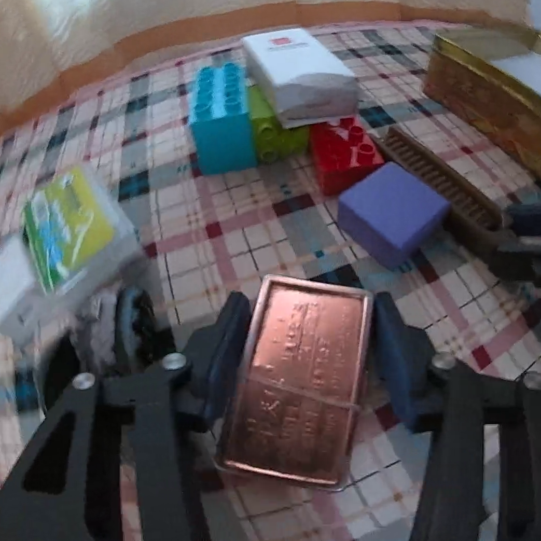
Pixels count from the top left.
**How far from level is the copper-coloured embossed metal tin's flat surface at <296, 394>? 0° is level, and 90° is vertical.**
4°.

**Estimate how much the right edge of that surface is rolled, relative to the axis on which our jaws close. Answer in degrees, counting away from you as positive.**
0

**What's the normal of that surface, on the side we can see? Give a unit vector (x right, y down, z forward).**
x=-0.09, y=-0.41, z=-0.91

